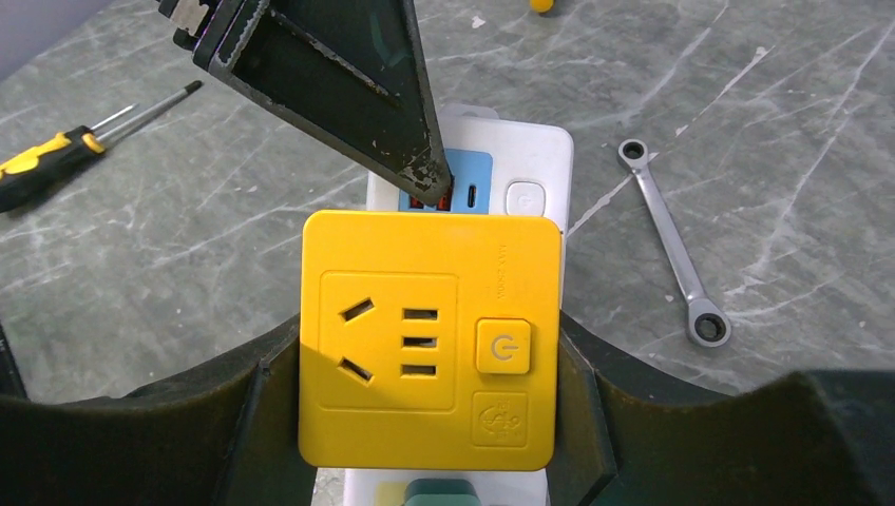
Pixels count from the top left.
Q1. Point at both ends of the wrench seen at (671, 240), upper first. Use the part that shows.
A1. (628, 139) and (717, 346)

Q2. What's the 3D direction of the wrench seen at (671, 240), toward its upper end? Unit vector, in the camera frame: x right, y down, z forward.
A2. [-0.20, -0.90, 0.39]

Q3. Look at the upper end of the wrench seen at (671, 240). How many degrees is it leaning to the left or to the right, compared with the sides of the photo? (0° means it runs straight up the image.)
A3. left by 23°

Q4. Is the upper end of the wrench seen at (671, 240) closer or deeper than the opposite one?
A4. deeper

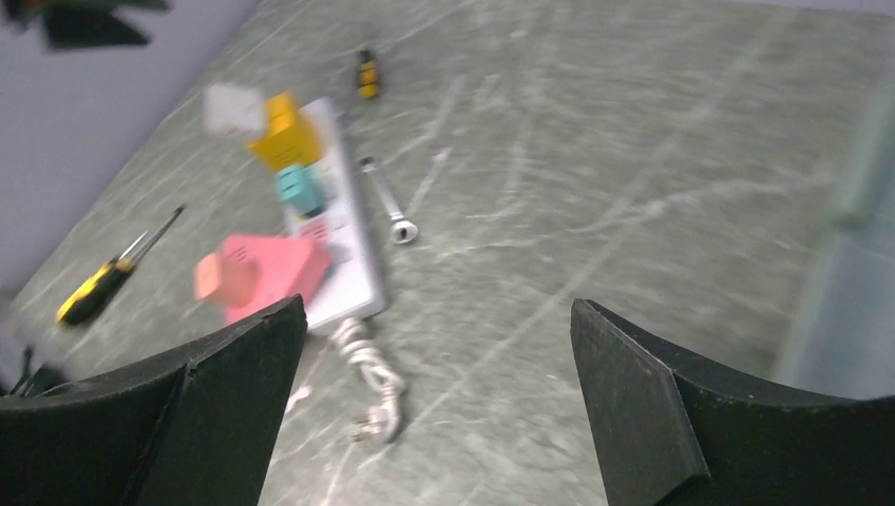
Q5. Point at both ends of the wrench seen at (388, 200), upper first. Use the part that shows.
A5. (367, 156) and (409, 242)

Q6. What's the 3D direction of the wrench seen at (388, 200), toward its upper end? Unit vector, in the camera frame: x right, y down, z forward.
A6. [-0.40, -0.75, 0.53]

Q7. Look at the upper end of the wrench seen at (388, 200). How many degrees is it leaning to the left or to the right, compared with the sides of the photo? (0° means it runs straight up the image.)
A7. left by 26°

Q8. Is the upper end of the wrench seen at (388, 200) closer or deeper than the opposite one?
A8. deeper

